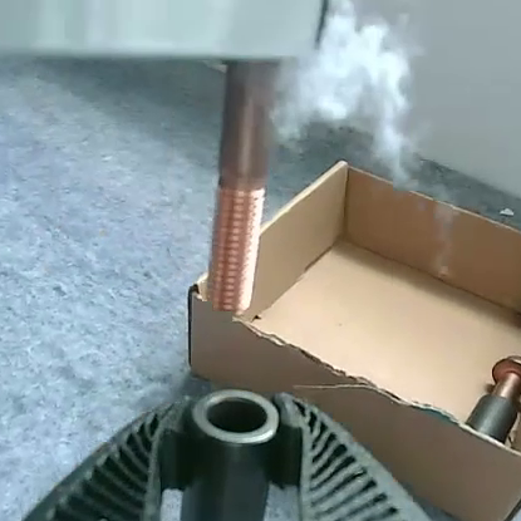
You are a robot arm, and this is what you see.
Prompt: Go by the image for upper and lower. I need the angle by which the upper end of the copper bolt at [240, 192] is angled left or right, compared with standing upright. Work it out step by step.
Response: Ends: upper [253, 60]; lower [228, 312]
Axis, lower to upper (right, down, forward): [0.11, -0.89, -0.44]
Up: [0.10, -0.80, -0.59]
Result: right by 1°

